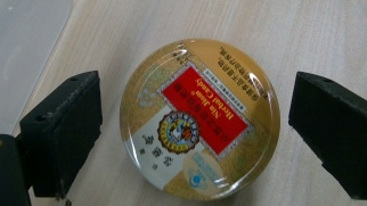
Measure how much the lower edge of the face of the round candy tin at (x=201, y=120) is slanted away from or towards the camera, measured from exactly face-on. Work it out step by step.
Normal (right, down, forward): x=-0.02, y=-0.09, z=-1.00
Result: towards by 1°
